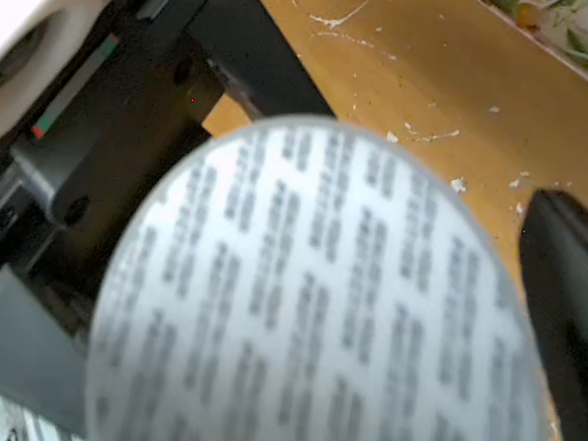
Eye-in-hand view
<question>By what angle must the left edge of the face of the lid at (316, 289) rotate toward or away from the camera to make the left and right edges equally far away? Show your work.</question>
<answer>Normal (right, down, forward): x=0.01, y=-0.11, z=-0.99
Result: turn it away from the camera by 2°</answer>
